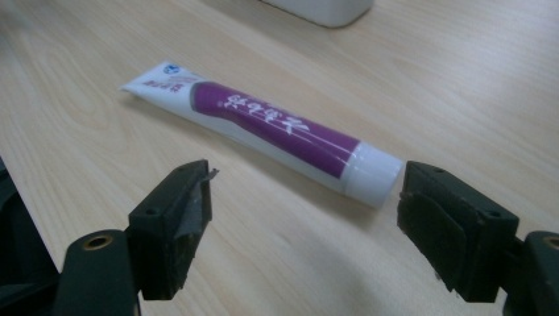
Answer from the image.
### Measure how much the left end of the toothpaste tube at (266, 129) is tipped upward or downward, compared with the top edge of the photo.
upward by 24 degrees

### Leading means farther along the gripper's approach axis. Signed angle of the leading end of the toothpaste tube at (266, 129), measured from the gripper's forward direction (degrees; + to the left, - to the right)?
58

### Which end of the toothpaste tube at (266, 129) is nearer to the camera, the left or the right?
the right end

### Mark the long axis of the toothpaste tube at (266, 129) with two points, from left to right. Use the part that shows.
(130, 68) and (393, 185)

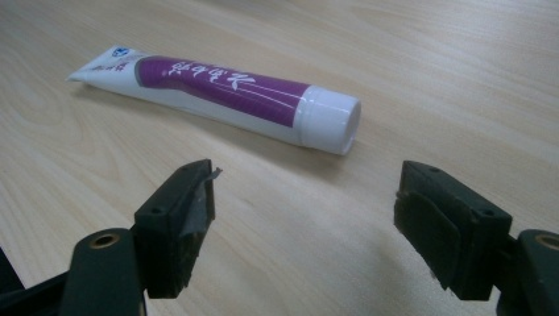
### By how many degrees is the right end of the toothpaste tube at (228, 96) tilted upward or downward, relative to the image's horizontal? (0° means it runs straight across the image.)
downward by 15 degrees

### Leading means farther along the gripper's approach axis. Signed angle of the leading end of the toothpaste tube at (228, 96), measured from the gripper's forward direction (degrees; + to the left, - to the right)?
62

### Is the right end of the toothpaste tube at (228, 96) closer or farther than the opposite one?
closer

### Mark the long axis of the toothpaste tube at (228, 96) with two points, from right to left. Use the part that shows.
(356, 130) and (71, 56)

